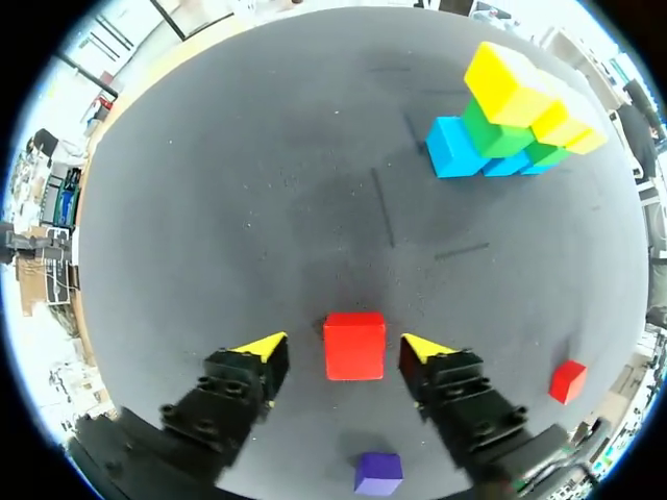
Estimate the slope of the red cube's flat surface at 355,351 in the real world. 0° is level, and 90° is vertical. 4°.
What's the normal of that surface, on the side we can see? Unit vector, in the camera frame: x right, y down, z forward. x=-0.17, y=-0.07, z=-0.98
